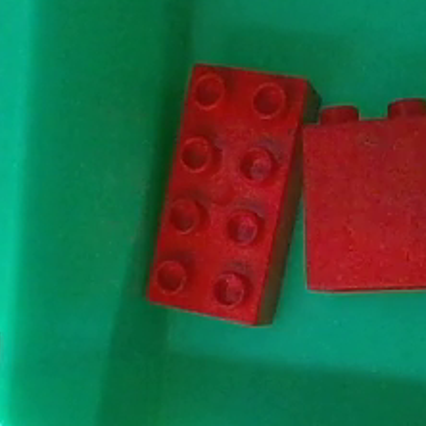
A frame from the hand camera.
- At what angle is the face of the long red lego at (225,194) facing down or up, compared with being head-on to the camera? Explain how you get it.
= Normal (right, down, forward): (-0.29, -0.12, -0.95)
Result: Up by 9°.
